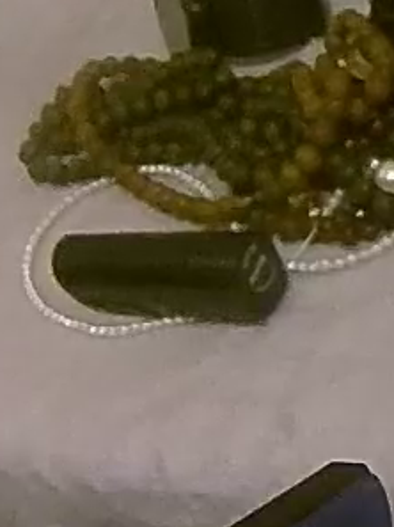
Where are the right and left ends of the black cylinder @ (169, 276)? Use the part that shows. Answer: (288, 281) and (51, 269)
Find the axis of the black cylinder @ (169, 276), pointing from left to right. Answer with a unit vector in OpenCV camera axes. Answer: x=0.77, y=0.03, z=-0.64
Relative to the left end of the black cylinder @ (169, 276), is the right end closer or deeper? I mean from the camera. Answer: Closer.
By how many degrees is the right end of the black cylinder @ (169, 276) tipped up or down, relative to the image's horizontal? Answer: Down by 3°.
